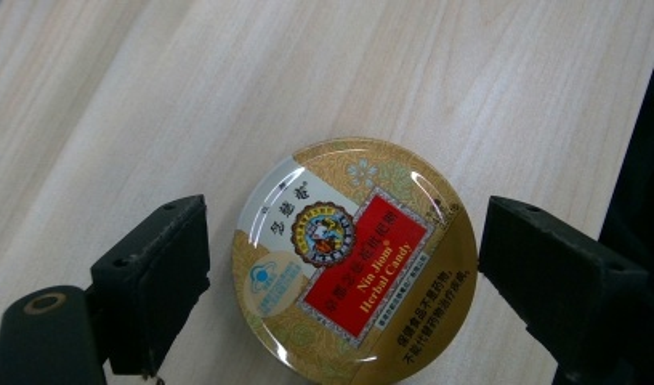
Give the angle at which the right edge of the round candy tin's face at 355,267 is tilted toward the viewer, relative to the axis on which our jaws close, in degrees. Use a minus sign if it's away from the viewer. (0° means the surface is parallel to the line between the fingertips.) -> -3
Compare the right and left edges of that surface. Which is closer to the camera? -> left
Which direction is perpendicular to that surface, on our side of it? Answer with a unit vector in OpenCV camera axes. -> [0.09, -0.12, -0.99]
